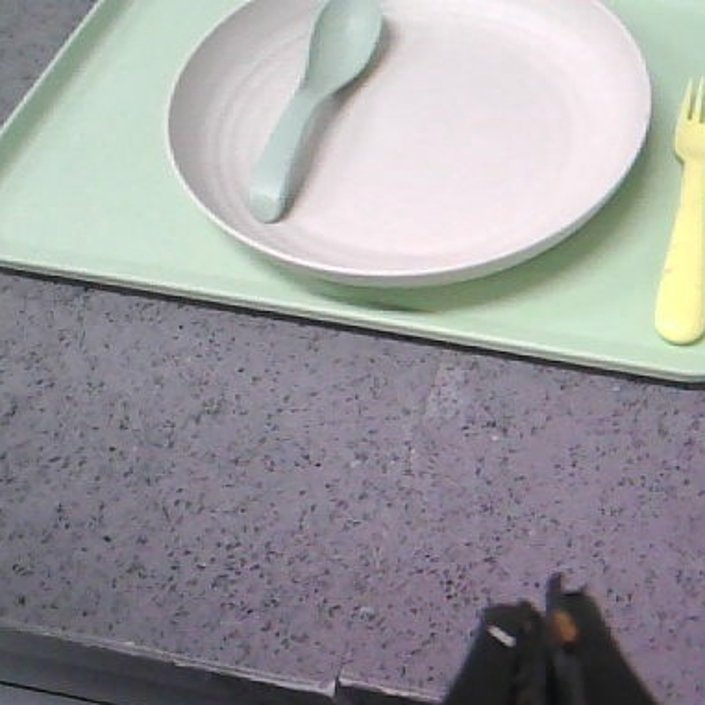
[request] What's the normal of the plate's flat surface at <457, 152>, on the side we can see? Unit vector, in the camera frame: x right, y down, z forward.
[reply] x=-0.15, y=-0.59, z=-0.79
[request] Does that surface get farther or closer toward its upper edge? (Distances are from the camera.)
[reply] farther
